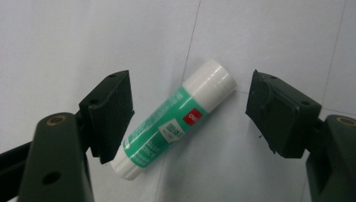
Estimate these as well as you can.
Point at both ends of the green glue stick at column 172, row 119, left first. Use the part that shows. column 116, row 172 and column 225, row 69
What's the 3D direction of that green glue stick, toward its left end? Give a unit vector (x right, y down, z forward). x=-0.71, y=0.69, z=0.12
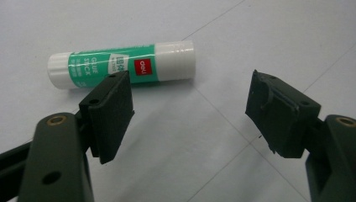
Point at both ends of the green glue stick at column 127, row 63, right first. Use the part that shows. column 195, row 58 and column 47, row 71
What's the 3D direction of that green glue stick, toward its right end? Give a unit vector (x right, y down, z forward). x=1.00, y=-0.08, z=-0.01
